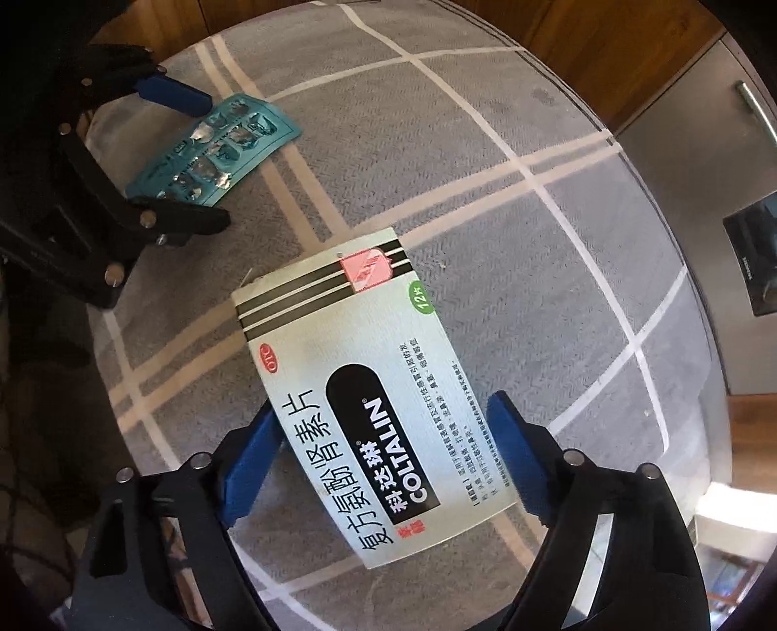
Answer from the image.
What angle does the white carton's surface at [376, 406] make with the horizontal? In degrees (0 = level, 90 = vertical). 2 degrees
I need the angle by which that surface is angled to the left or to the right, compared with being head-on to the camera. 4 degrees to the right
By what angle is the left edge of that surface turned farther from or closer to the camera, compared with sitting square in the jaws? 6 degrees closer to the camera
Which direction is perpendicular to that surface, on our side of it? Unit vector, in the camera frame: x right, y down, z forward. x=0.11, y=-0.19, z=-0.98
